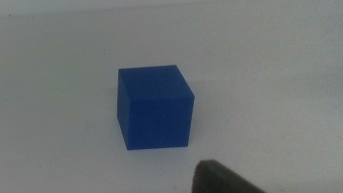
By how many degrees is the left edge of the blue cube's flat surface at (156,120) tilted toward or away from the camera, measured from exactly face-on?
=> 18° toward the camera.
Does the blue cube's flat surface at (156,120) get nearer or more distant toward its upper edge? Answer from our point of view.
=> Nearer.
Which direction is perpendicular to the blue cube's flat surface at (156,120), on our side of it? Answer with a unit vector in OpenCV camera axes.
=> [0.27, 0.54, -0.80]
